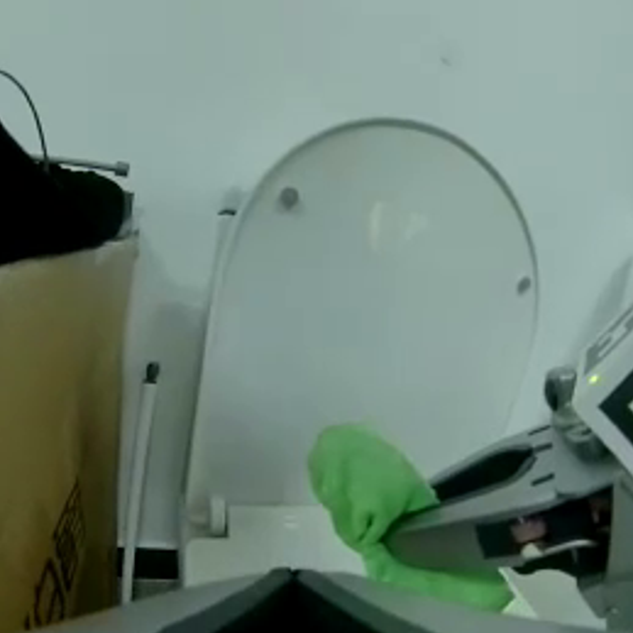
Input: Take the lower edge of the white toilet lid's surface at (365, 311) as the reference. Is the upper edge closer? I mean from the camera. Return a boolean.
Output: True
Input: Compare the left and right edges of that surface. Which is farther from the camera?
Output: Right.
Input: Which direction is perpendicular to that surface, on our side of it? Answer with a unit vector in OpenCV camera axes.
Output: x=0.33, y=0.14, z=-0.93
